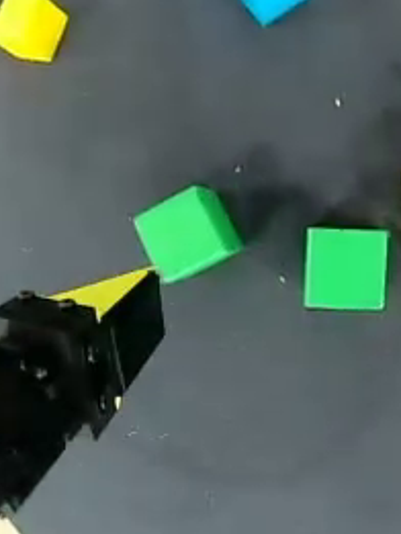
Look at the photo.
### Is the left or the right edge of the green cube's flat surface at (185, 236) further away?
Left

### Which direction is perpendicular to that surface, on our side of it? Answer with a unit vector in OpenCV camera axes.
x=-0.31, y=0.11, z=-0.94

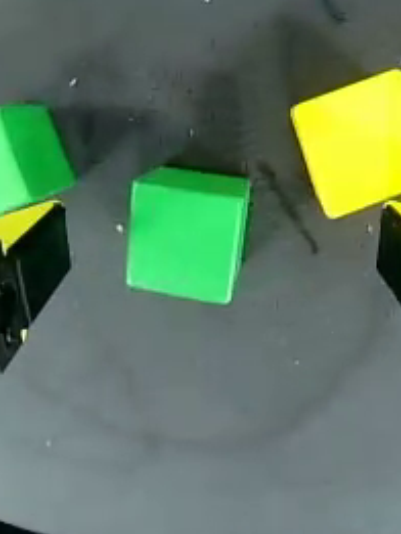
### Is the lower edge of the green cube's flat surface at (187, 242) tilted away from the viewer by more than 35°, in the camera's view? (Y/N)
N

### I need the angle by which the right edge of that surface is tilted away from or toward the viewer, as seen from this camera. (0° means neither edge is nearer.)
13° toward

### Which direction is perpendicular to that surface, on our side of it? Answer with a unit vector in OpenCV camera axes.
x=-0.18, y=0.37, z=-0.91

